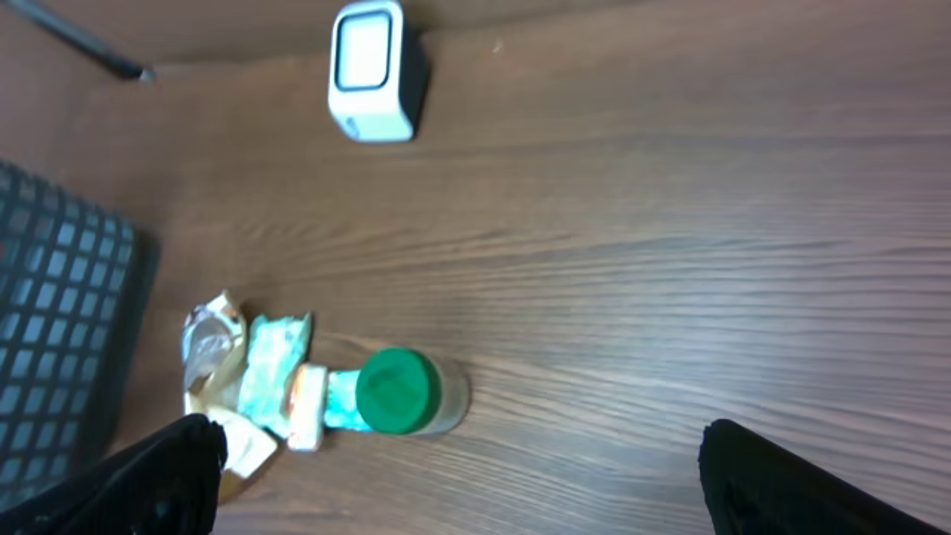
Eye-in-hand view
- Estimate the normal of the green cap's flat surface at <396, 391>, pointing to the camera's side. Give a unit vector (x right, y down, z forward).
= (-0.38, -0.27, -0.88)
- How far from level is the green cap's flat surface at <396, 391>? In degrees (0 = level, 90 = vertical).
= 1°
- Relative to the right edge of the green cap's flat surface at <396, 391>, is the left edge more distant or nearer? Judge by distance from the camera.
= More distant
